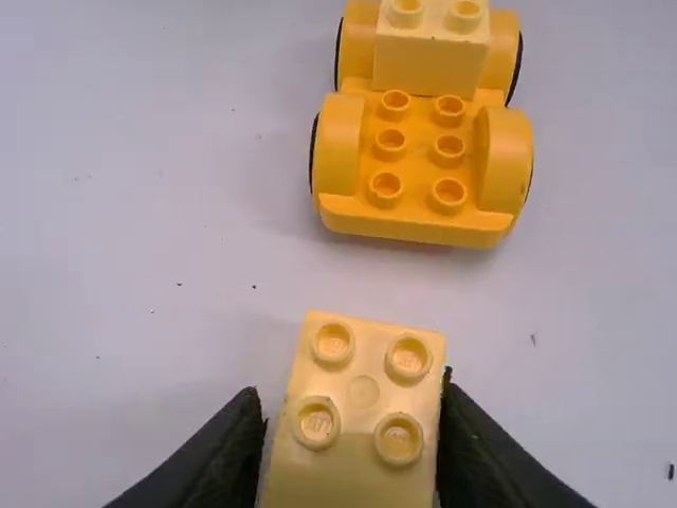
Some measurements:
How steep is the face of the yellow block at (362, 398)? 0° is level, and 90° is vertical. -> 4°
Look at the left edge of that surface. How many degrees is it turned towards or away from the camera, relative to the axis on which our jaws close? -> away by 1°
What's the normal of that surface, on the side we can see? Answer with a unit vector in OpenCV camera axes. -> (-0.04, -0.43, -0.90)
